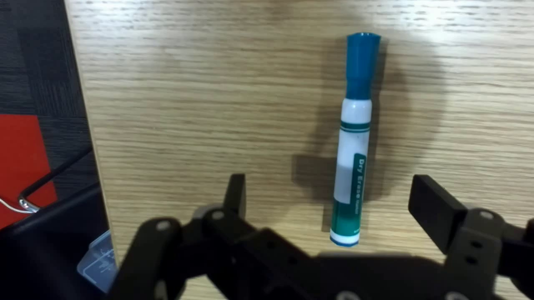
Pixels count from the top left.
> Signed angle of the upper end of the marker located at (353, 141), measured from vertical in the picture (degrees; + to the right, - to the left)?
5
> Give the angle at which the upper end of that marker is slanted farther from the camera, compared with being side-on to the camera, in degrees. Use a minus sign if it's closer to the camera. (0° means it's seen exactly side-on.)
-19
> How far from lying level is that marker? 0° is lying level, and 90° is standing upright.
1 deg
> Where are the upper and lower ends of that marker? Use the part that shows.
(363, 32) and (344, 246)
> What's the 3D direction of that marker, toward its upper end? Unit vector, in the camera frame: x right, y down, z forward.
x=-0.01, y=-0.94, z=-0.33
